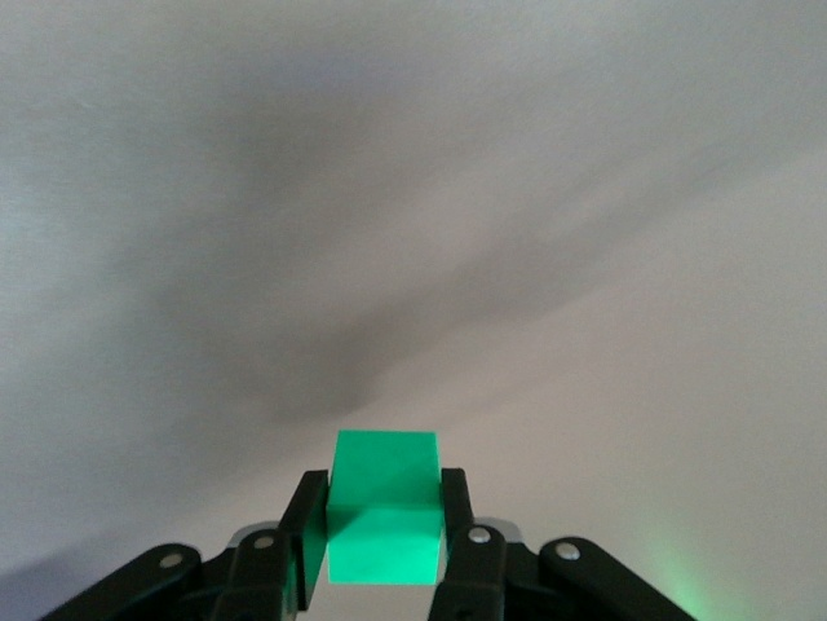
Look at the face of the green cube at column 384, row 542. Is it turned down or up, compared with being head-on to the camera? Down
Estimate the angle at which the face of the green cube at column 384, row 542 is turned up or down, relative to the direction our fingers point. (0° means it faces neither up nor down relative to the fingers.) 17° down
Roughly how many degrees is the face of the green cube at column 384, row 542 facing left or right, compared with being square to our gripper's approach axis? 3° left
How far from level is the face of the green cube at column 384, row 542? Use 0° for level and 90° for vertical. 13°
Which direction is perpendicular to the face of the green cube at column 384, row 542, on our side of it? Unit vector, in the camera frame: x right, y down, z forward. (-0.05, 0.39, -0.92)
